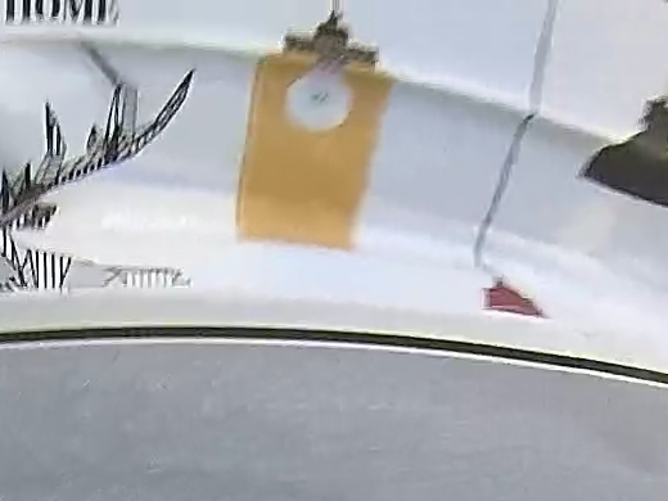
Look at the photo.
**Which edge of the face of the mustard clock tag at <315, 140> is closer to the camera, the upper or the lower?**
upper

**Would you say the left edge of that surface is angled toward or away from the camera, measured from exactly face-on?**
toward

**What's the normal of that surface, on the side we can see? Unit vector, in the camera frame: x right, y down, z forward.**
x=0.23, y=0.42, z=-0.88

